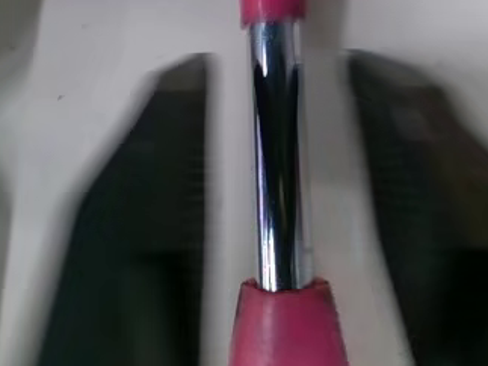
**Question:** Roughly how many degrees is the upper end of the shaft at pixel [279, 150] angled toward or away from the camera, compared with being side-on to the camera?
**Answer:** 5 degrees toward the camera.

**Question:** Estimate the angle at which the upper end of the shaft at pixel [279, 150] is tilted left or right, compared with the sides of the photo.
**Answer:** 2 degrees left.

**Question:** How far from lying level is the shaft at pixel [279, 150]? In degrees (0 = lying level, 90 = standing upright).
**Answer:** 0 degrees.

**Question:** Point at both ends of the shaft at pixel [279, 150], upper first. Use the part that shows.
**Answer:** [275, 20] and [284, 291]

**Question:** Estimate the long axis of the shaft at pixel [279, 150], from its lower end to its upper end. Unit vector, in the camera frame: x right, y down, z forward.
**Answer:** (-0.02, -0.99, -0.13)

